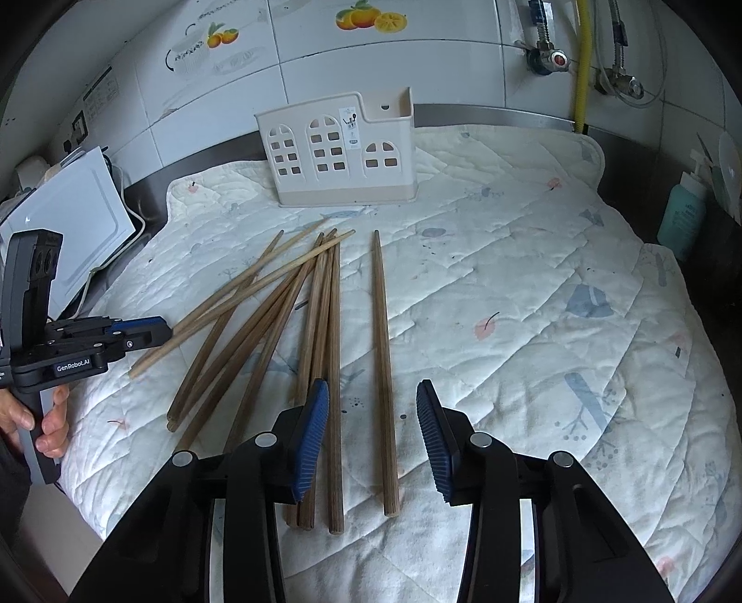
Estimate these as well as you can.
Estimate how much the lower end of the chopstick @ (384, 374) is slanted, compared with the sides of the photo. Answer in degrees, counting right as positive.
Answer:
3
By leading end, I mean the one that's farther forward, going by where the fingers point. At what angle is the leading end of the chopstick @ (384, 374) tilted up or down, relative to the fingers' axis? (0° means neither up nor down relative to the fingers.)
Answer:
30° up.
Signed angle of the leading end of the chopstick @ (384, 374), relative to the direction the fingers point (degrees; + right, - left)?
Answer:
-1
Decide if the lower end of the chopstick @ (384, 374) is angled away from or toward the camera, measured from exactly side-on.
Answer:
Toward.
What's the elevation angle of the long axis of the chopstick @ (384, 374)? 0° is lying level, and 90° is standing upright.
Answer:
1°.
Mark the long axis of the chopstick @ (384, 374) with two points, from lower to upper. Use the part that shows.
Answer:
(391, 516) and (374, 230)
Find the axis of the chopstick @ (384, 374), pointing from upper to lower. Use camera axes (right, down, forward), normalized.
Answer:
(0.02, 0.67, -0.74)
